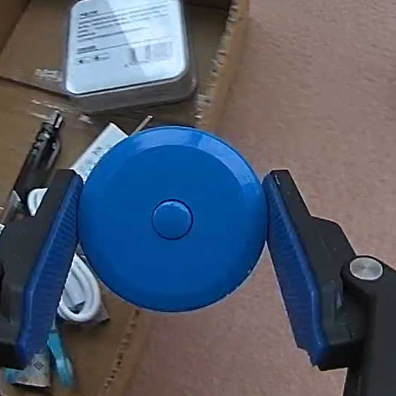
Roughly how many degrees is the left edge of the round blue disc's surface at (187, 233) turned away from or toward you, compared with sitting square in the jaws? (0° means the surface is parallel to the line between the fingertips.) 1 deg away
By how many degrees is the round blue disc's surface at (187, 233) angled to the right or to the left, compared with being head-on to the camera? 1 deg right
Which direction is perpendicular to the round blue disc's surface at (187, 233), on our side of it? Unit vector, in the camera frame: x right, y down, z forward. (0.04, -0.02, -1.00)
